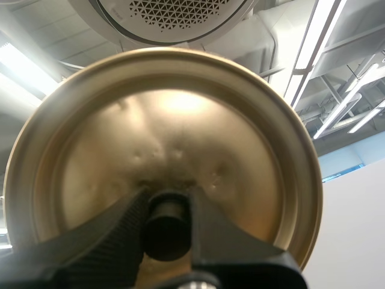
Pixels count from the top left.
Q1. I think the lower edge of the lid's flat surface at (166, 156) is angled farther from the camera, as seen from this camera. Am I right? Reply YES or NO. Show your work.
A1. Normal (right, down, forward): [0.00, 0.13, -0.99]
Result: YES

